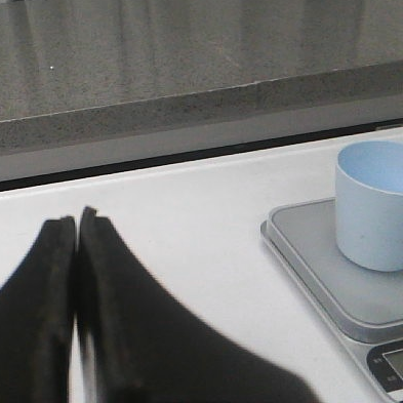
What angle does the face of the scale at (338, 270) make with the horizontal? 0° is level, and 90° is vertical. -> 3 degrees
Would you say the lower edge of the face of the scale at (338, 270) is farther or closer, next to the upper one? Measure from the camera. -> closer
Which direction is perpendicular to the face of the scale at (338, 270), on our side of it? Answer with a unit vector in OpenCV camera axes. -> [-0.02, -0.80, -0.60]
